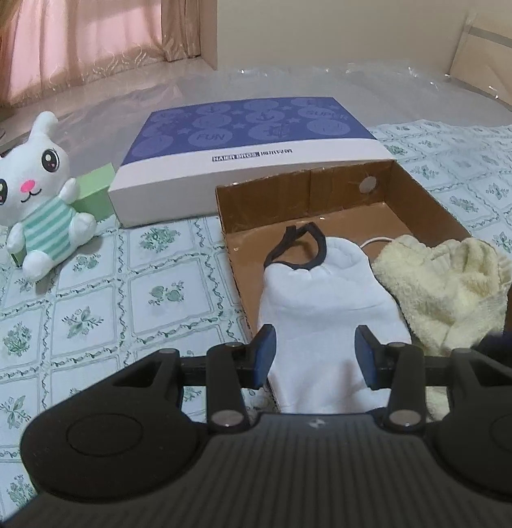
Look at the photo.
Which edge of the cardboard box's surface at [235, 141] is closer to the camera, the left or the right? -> Right.
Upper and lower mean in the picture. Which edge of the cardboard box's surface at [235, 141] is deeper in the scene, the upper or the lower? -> Upper.
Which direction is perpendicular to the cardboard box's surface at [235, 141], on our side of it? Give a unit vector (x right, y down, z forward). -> (-0.08, -0.67, -0.74)
